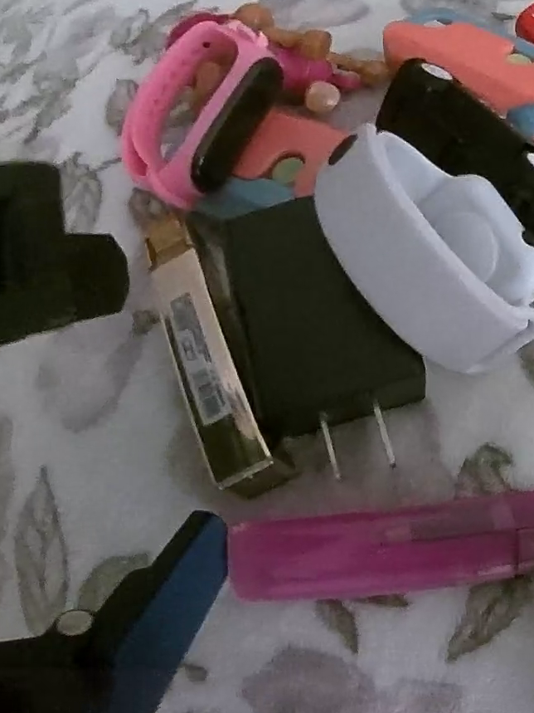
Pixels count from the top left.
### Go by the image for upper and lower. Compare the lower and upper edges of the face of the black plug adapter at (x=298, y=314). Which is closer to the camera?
lower

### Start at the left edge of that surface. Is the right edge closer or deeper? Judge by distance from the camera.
closer

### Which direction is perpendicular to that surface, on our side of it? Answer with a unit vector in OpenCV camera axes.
(-0.31, -0.26, -0.92)

